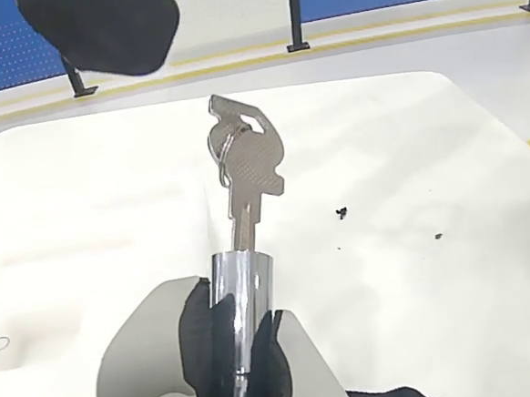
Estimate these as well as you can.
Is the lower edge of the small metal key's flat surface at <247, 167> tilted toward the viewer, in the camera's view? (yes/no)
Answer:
Yes.
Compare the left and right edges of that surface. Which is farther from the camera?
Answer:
The right edge.
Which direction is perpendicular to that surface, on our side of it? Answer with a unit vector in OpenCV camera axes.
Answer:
(0.40, -0.24, -0.88)
